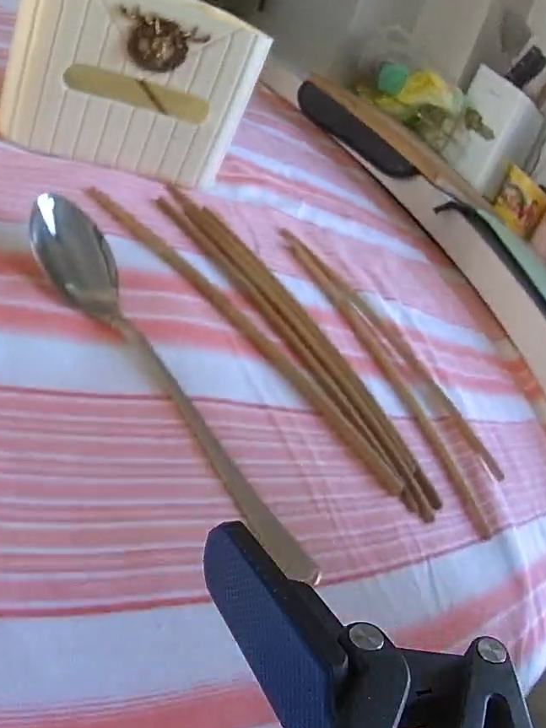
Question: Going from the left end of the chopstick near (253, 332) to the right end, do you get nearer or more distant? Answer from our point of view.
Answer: Nearer

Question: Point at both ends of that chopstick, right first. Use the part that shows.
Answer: (398, 493) and (87, 189)

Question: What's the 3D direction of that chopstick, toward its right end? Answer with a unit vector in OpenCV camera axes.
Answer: [0.72, 0.69, -0.09]

